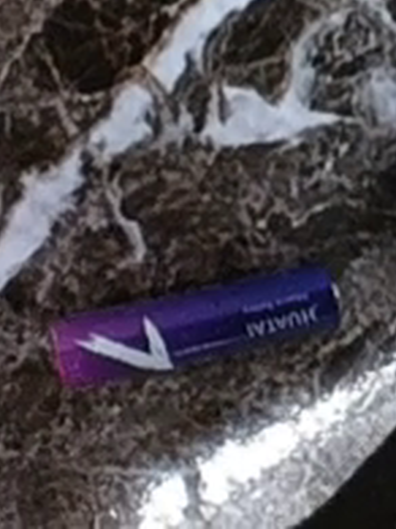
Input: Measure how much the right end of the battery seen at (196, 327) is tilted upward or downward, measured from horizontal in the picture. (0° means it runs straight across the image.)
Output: 13° up
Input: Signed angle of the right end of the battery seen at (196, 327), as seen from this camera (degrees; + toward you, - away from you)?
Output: 0
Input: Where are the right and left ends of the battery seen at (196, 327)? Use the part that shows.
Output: (336, 294) and (54, 356)
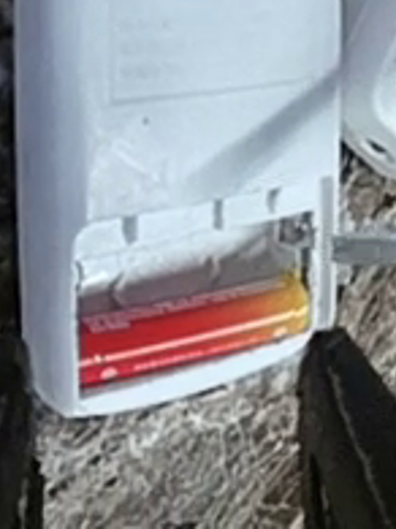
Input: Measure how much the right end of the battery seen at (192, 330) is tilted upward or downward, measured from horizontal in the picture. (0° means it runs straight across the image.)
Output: 13° up
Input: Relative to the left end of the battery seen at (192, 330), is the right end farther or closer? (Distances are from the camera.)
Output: Farther
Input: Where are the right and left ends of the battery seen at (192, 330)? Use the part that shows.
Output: (310, 300) and (73, 356)
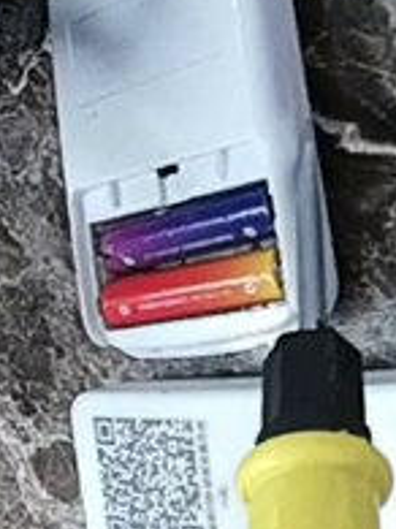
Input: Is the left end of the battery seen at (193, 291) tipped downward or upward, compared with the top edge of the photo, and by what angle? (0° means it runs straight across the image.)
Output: 10° down
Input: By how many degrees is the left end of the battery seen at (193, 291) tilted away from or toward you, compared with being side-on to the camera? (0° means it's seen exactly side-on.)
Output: 37° away
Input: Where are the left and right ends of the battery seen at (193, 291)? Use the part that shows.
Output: (103, 307) and (282, 275)
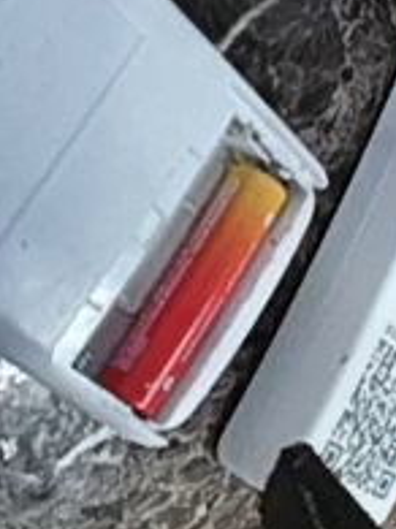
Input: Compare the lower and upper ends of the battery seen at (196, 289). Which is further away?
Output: Upper
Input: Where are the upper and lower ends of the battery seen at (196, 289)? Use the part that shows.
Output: (268, 173) and (121, 403)
